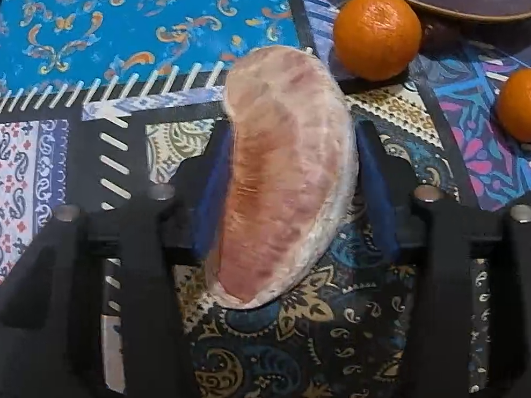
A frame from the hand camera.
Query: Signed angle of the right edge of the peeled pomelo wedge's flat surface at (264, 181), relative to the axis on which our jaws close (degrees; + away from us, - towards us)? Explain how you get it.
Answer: Normal (right, down, forward): (-0.43, -0.18, -0.88)
Line between the fingertips: (1.00, 0.02, -0.08)
Result: -22
